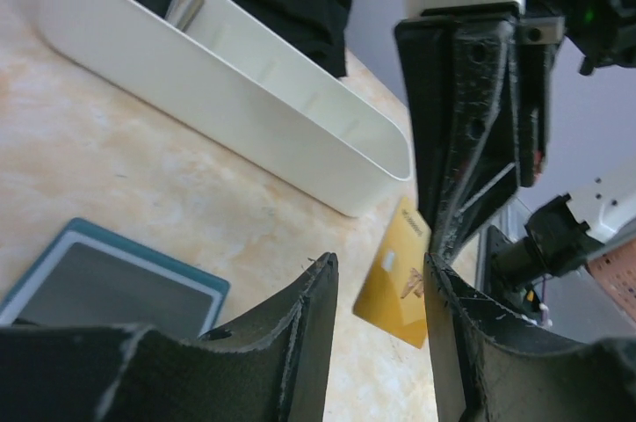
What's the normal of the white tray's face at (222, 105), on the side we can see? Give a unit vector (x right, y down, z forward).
x=-0.14, y=0.72, z=-0.67
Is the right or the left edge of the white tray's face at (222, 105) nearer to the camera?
Right.
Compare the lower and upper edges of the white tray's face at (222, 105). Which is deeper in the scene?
Lower.
